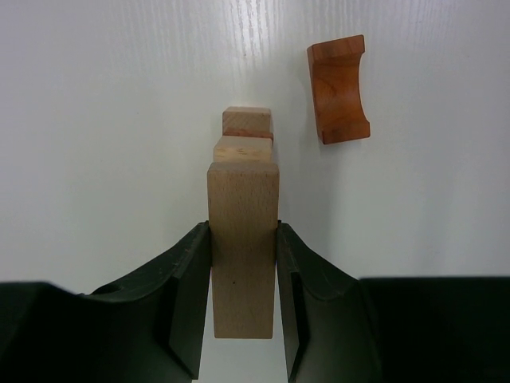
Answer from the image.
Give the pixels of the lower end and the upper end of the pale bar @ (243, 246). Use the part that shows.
(241, 337) and (246, 162)
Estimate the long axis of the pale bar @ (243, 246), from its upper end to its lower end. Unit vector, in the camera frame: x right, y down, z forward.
x=-0.04, y=0.93, z=0.35
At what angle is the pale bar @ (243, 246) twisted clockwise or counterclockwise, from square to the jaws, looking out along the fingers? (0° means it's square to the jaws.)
3 degrees clockwise
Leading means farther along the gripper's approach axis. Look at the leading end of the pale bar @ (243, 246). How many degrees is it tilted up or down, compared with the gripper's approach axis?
61 degrees up
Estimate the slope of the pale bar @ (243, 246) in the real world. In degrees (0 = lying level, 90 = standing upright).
0 degrees
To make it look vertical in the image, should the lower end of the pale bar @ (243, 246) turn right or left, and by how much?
Turn it 2 degrees right
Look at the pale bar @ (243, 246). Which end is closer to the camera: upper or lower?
The upper end
